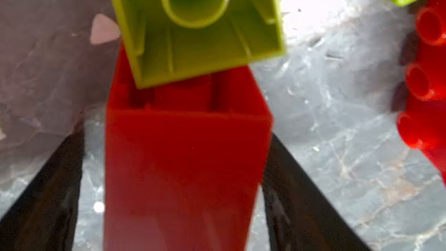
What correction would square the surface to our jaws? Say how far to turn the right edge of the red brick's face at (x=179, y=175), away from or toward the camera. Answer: Turn it toward the camera by 1°.
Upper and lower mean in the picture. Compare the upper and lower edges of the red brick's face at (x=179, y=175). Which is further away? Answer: The lower edge.
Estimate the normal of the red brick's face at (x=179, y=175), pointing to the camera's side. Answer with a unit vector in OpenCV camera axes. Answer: x=0.16, y=0.67, z=-0.72
